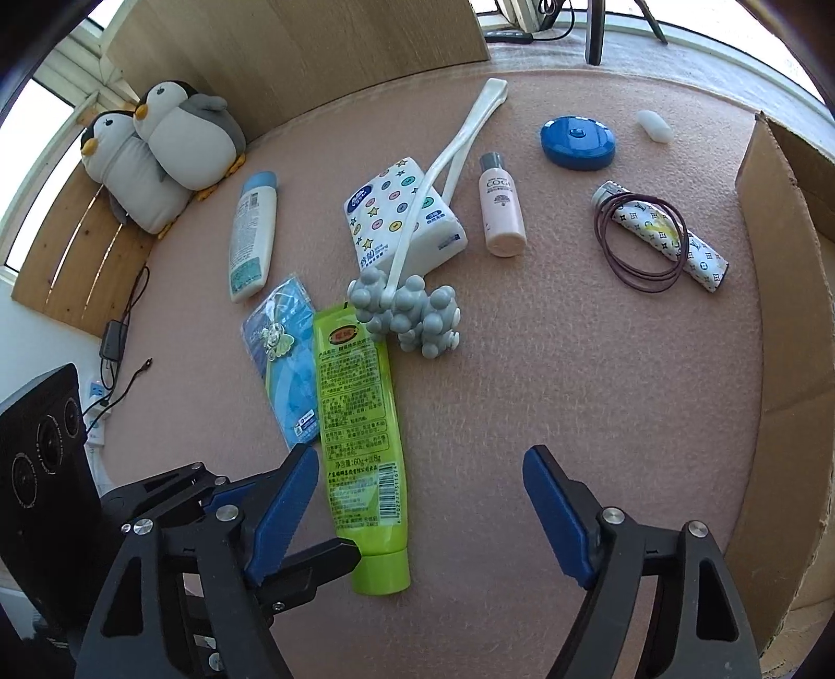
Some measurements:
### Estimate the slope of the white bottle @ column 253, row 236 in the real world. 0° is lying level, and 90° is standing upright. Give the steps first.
Ends: upper column 265, row 171; lower column 245, row 302
Axis, lower to upper (right, down, forward): (-0.17, -0.92, 0.35)
Up: (-0.37, -0.33, -0.87)
Result: 4 degrees.

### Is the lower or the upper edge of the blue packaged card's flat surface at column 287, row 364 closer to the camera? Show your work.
Normal (right, down, forward): (-0.31, -0.30, -0.90)
Result: Lower.

